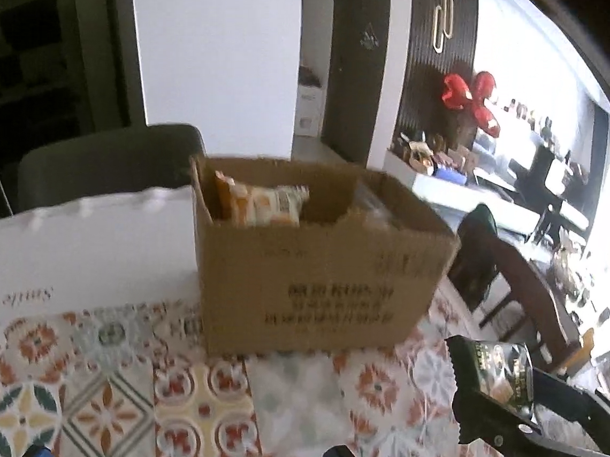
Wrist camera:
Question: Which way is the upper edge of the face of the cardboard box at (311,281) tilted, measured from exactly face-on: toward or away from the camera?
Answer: toward

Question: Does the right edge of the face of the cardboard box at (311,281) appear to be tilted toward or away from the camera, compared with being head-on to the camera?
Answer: away

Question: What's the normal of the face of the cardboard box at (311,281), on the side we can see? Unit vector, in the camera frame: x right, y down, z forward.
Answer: (0.28, 0.54, -0.80)

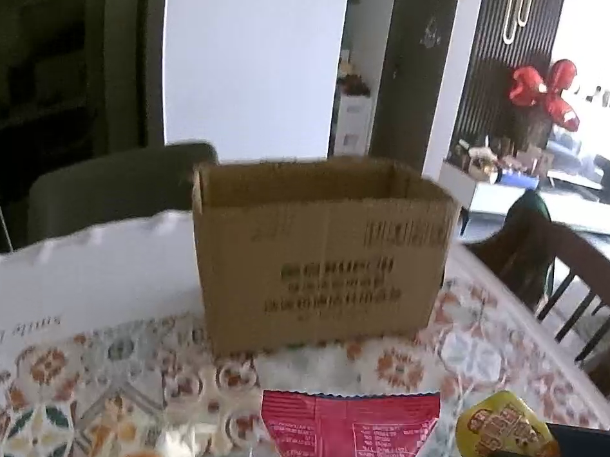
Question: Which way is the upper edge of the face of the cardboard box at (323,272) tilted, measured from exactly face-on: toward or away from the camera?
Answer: toward

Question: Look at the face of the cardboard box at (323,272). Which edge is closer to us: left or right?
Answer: left

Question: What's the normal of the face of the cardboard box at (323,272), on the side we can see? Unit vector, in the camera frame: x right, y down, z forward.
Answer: (0.22, 0.43, -0.88)

